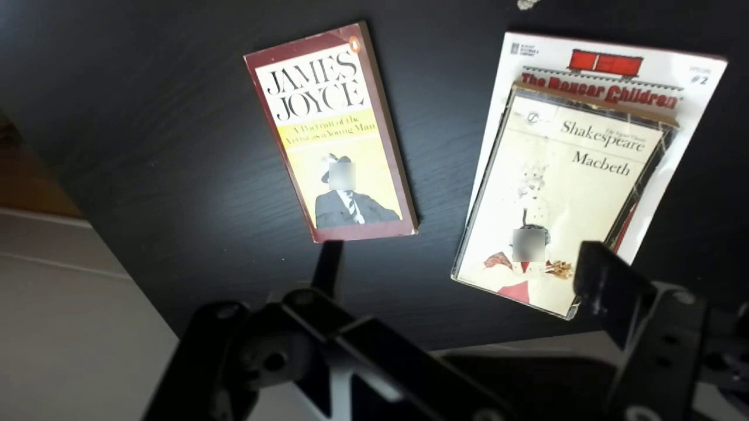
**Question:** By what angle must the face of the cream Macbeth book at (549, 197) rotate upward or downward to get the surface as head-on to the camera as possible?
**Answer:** Turn it up by 28 degrees.

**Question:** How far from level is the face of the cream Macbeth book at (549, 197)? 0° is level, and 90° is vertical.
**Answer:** 2 degrees.

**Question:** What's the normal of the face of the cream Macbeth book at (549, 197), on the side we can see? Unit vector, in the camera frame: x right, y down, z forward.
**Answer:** x=-0.31, y=0.49, z=-0.82

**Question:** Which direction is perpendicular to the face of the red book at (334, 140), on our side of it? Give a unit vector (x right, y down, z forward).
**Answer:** x=-0.28, y=0.47, z=-0.84

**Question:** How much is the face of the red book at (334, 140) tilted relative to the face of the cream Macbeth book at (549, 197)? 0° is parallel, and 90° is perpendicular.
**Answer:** 2 degrees.

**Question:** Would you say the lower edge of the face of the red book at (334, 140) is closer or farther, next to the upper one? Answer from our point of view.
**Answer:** Farther.

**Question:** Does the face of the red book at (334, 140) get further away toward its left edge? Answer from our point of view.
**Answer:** Yep.

